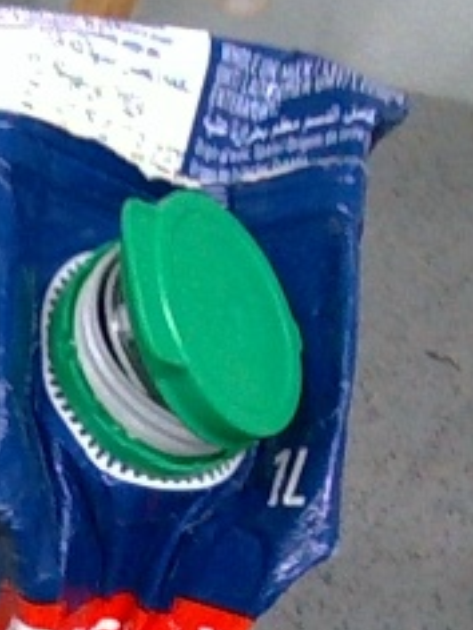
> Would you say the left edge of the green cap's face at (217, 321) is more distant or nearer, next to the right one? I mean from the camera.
nearer
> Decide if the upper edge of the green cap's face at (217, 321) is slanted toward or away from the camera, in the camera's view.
away from the camera
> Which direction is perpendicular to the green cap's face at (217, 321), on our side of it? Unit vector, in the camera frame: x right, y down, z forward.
(0.79, -0.36, -0.49)
